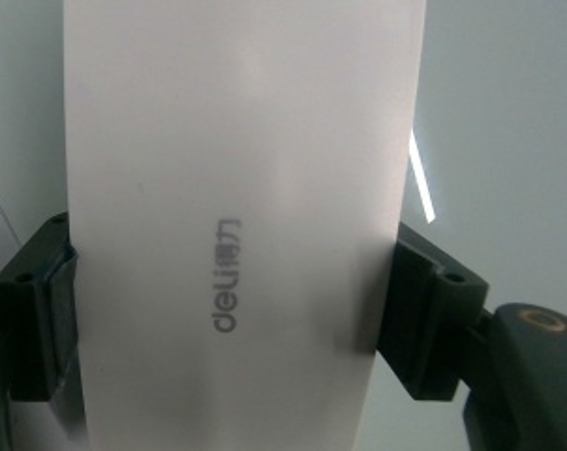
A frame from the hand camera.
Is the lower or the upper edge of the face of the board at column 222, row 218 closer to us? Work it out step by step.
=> Normal (right, down, forward): (0.19, 0.22, -0.96)
Result: The upper edge
